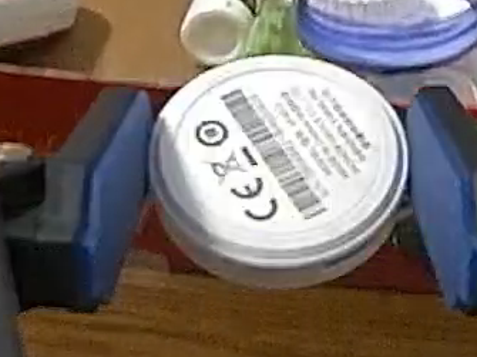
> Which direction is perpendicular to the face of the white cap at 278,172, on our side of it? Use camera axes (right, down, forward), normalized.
(0.07, -0.65, -0.76)
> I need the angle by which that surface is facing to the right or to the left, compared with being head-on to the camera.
7 degrees right
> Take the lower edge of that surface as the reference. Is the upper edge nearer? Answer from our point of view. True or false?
false
